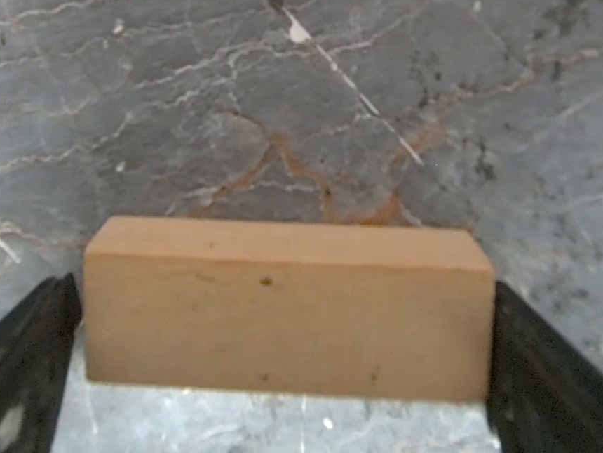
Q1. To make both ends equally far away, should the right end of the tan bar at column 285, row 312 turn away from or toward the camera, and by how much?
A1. 0°.

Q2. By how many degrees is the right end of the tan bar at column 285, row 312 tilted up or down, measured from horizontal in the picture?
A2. 3° down.

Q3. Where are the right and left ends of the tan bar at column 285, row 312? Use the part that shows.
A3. column 501, row 322 and column 75, row 302

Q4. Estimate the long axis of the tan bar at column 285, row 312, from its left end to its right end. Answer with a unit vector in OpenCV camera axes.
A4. [1.00, 0.03, 0.02]

